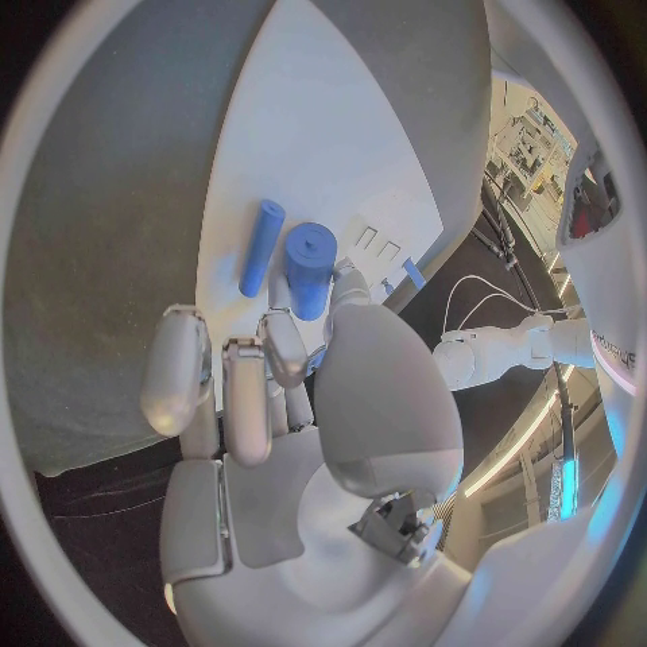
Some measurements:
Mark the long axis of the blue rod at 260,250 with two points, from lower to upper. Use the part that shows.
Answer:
247,297 and 275,203
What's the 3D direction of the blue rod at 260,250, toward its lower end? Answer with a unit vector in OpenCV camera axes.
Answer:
x=-0.50, y=0.60, z=0.63
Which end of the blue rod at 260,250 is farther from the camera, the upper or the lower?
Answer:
lower
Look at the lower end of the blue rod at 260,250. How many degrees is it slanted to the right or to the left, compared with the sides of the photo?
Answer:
left by 17°
